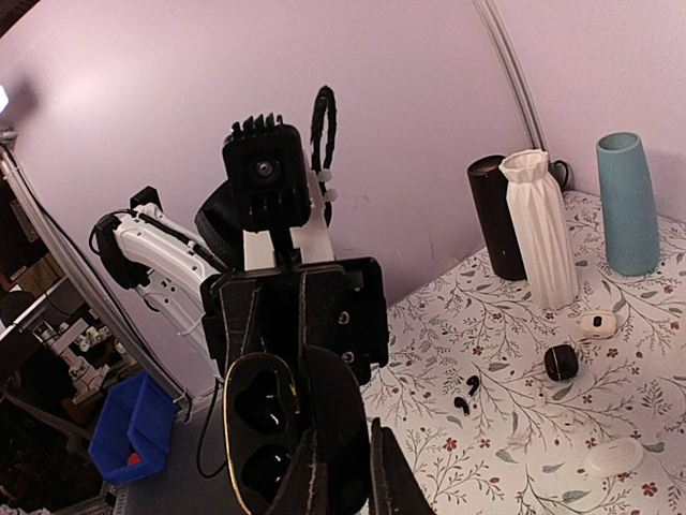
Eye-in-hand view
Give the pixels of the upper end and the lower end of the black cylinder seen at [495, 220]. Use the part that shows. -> [479, 158] and [509, 282]
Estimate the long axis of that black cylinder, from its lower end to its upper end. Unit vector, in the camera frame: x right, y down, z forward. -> (-0.39, -0.83, -0.41)
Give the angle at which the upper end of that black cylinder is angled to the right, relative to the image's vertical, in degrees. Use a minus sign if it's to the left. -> -14
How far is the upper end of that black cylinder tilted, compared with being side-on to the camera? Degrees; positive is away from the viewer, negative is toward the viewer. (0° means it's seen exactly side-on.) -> -27
